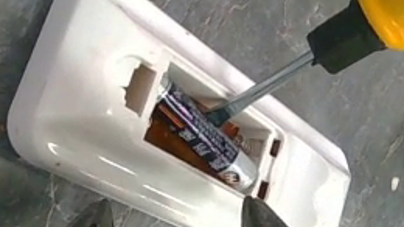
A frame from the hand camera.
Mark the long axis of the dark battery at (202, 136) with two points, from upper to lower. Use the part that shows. (154, 87) and (251, 185)
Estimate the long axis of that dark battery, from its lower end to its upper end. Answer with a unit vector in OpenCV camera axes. x=-0.62, y=-0.64, z=-0.45
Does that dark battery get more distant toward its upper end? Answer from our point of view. no
